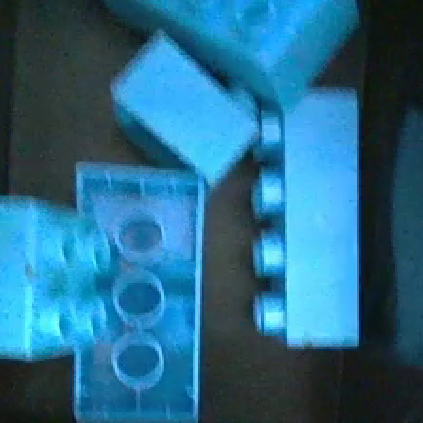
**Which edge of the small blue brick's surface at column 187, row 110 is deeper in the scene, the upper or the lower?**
Upper.

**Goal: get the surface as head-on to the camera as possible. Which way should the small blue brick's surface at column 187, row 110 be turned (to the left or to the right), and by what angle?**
Turn it left by 1°.

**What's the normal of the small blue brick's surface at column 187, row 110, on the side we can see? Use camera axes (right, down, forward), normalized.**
x=0.04, y=-0.16, z=-0.99

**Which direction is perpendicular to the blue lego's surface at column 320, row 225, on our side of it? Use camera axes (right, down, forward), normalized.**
x=0.04, y=-0.15, z=-0.99

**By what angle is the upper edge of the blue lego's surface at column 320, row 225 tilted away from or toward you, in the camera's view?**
Away by 7°.

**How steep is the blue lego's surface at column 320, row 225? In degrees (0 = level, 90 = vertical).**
2°.

